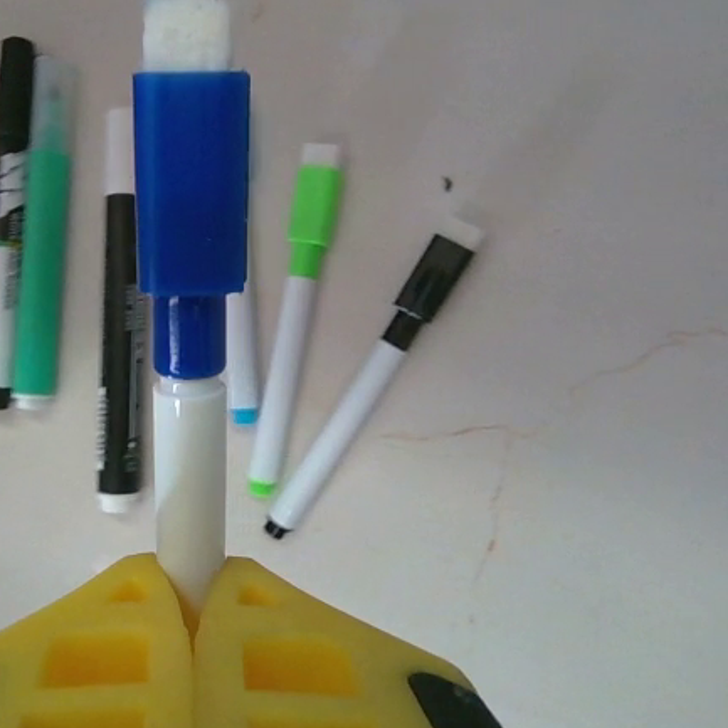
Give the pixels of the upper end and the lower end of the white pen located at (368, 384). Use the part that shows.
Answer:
(468, 223) and (273, 537)
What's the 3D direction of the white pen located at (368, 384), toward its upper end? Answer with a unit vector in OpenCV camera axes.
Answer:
(0.50, -0.85, -0.16)
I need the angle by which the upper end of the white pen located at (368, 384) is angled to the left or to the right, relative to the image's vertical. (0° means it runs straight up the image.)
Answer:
32 degrees to the right
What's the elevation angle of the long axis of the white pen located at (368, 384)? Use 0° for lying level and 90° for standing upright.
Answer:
4 degrees
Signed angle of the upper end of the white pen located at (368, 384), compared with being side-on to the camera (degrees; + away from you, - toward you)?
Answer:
-11
